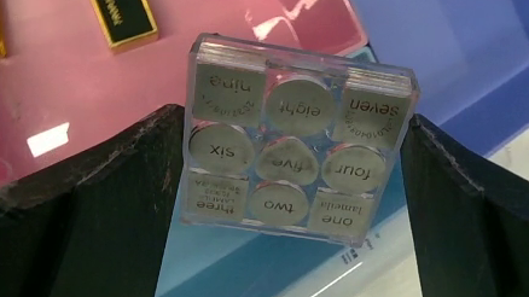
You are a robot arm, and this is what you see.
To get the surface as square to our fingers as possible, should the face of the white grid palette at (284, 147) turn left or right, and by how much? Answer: Turn it 2 deg left.
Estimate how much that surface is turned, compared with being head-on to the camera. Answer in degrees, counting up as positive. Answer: -34
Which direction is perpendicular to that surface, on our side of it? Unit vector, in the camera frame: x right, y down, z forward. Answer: x=-0.07, y=0.56, z=-0.82
